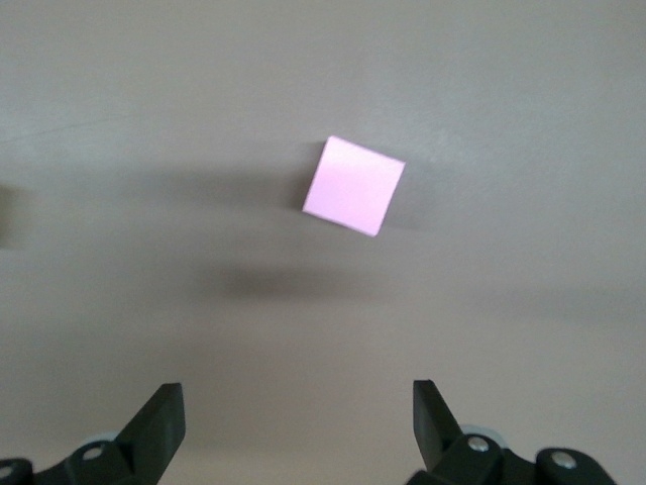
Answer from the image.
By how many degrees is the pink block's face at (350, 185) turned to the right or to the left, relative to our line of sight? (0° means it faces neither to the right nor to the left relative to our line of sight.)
0 deg

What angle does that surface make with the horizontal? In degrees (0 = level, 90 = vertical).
2 deg

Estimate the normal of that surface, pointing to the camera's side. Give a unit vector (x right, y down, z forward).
[-0.07, 0.22, -0.97]

